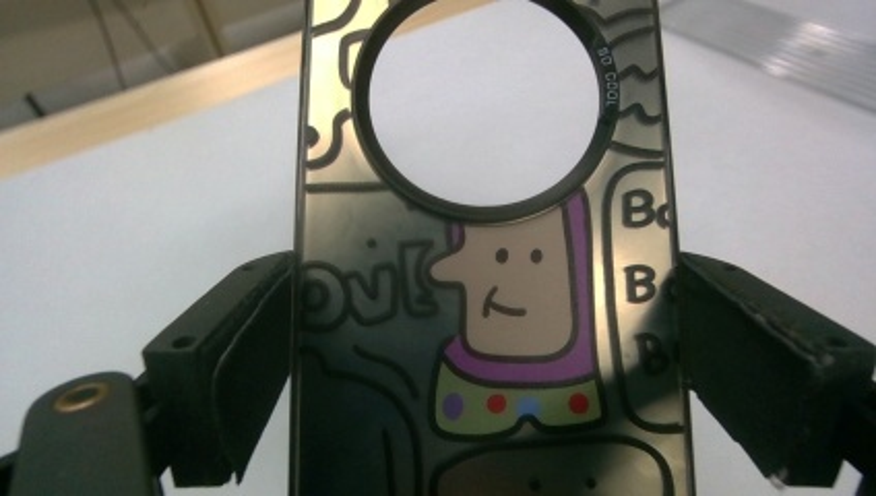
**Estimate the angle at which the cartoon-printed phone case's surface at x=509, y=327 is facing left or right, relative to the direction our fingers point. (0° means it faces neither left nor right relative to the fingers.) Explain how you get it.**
Normal (right, down, forward): [0.03, -0.11, -0.99]
Fingers: [0.00, -0.30, 0.95]
Result: Right by 2 degrees

